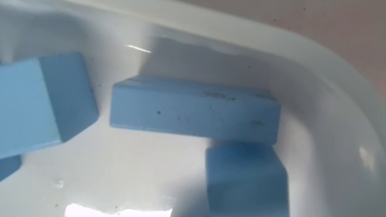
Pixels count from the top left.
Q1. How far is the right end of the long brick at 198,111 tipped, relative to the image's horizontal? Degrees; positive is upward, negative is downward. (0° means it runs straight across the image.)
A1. -10

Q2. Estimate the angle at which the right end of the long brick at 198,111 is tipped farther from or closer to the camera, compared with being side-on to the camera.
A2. closer to the camera by 5 deg

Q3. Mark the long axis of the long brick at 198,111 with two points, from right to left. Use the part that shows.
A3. 279,125 and 111,96

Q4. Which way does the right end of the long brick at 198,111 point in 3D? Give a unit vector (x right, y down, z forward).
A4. (0.98, 0.17, -0.10)

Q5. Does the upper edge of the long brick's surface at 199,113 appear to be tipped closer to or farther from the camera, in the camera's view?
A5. closer to the camera

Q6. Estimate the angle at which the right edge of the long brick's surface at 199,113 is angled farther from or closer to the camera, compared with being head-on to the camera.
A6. closer to the camera by 5 deg

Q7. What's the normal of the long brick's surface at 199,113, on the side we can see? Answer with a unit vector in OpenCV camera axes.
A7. (-0.11, 0.19, -0.98)

